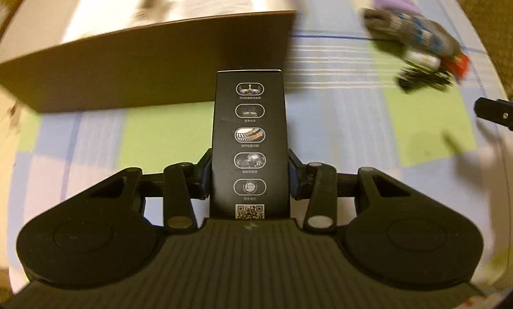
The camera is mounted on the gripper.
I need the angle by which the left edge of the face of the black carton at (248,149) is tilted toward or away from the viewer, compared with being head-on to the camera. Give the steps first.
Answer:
Normal (right, down, forward): x=0.04, y=-0.24, z=-0.97
Result: toward the viewer by 1 degree
